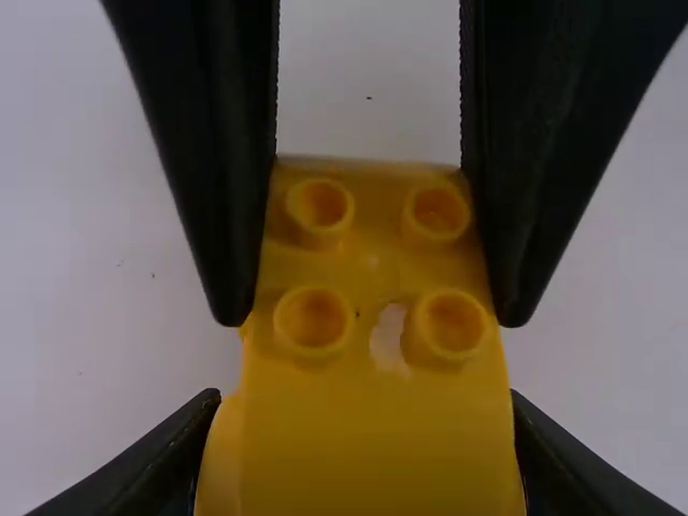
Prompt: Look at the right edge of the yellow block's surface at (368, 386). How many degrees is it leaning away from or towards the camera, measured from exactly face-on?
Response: 7° away.

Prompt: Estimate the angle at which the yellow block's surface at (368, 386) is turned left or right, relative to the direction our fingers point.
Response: 7° right.

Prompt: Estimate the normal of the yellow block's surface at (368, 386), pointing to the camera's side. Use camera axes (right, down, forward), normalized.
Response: (0.06, -0.24, -0.97)

